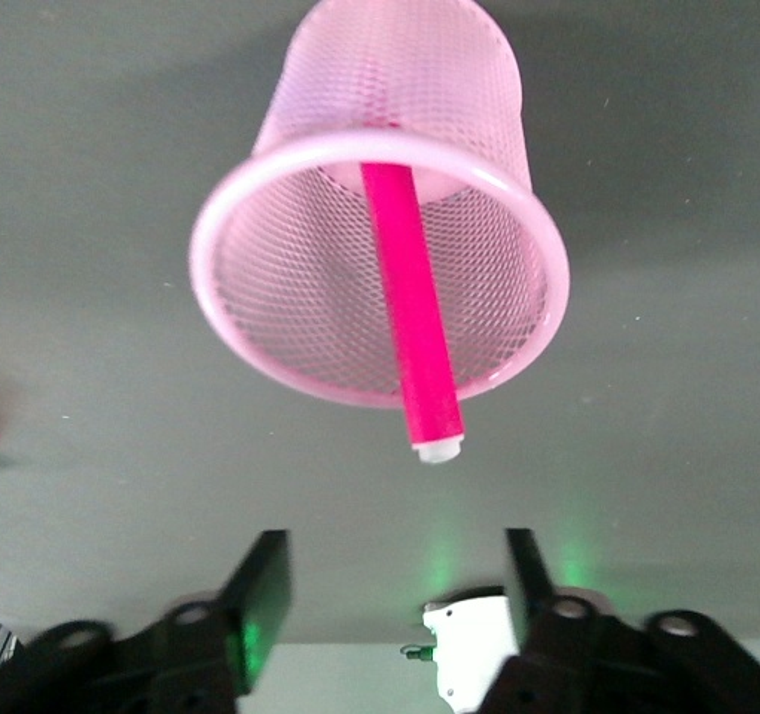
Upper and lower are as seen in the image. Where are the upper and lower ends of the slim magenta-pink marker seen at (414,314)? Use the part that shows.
(388,159) and (439,462)
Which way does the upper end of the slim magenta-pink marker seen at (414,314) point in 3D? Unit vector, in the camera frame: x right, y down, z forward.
x=-0.16, y=-0.99, z=0.05
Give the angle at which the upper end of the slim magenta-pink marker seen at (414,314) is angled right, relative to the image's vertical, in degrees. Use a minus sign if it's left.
-10
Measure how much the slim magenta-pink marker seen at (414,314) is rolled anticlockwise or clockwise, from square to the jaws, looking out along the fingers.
9° anticlockwise.
